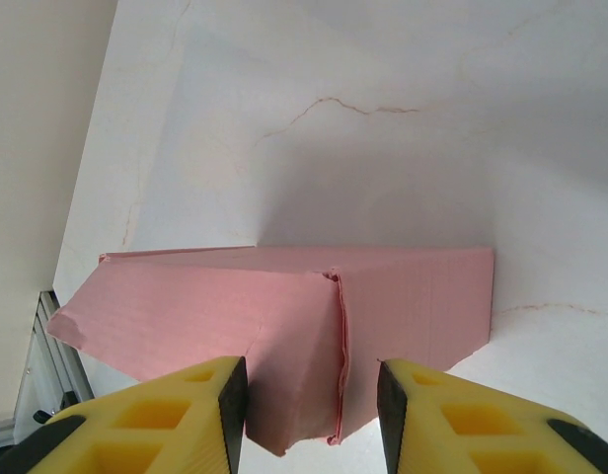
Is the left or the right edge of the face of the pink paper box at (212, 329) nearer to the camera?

the right edge

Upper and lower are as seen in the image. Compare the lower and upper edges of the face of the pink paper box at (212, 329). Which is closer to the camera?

the lower edge

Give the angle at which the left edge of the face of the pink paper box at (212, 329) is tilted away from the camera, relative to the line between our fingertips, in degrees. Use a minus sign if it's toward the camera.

37

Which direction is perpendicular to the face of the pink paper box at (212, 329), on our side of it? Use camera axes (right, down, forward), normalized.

x=-0.61, y=-0.41, z=-0.68

